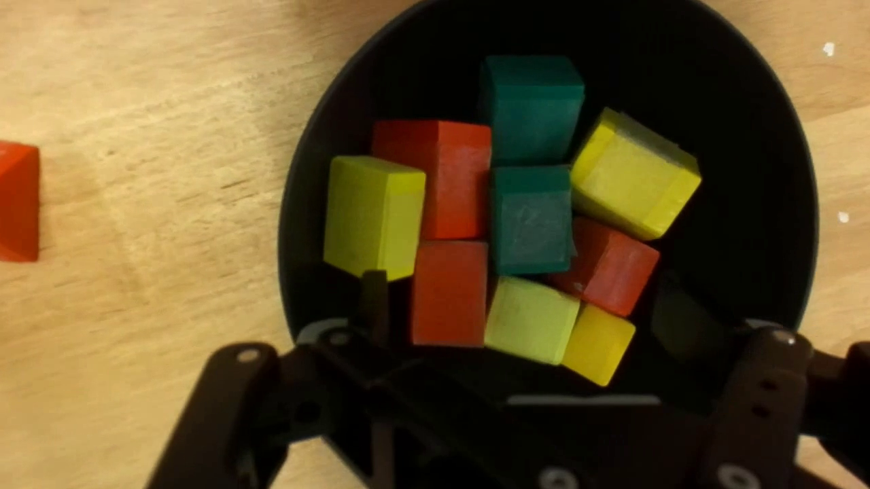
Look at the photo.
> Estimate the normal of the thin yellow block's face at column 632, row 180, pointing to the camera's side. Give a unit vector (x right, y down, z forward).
[-0.17, 0.12, -0.98]
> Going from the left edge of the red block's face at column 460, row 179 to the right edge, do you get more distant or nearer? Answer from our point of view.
more distant
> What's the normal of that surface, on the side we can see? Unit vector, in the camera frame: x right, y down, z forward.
[0.48, 0.18, -0.86]
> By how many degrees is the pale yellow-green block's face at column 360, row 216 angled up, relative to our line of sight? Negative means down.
-5
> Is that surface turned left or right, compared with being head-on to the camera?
left
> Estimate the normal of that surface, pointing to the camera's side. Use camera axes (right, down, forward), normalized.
[-0.58, 0.11, -0.81]
